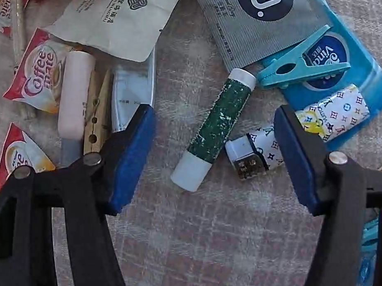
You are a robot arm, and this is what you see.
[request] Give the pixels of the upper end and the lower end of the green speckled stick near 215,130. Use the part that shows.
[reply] 246,70 and 182,188
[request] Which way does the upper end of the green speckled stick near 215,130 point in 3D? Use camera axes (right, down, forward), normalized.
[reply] x=0.48, y=-0.88, z=-0.06
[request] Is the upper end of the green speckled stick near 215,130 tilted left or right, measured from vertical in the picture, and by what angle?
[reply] right by 28 degrees
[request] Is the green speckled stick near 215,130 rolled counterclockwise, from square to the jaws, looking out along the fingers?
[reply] no
